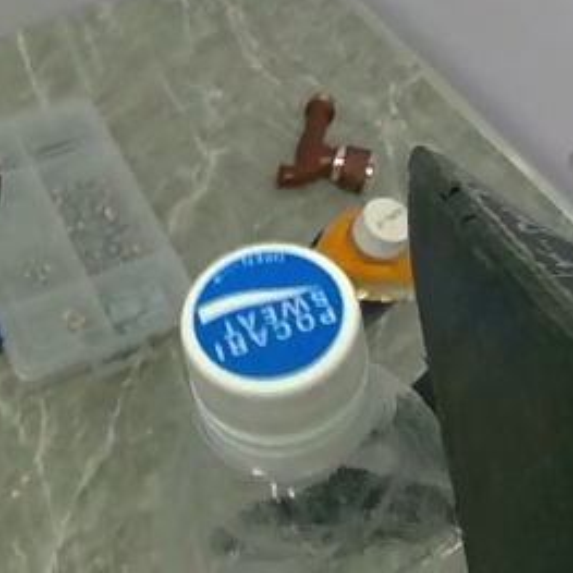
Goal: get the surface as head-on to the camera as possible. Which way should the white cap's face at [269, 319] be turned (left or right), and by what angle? turn it right by 11°
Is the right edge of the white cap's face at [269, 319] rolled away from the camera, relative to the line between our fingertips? no
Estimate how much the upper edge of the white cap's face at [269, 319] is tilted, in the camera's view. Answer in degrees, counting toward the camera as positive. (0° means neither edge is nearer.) -27
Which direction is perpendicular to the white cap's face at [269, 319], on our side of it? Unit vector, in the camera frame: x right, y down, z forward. (-0.16, -0.48, -0.86)
